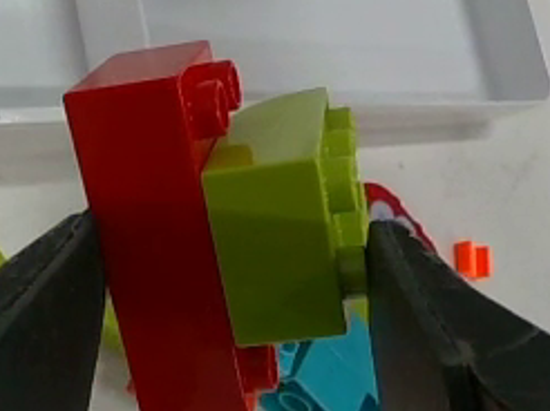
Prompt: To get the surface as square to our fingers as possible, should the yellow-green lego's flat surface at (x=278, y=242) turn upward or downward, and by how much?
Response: turn it down by 34 degrees

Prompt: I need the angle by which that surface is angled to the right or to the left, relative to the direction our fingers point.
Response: left by 6 degrees

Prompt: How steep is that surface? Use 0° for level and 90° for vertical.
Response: 58 degrees

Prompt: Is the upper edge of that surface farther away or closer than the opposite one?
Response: closer

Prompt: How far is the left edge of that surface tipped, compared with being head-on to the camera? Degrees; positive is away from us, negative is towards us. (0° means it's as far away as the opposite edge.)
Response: 6

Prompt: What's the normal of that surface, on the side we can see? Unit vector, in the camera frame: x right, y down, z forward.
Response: x=-0.11, y=0.36, z=-0.93

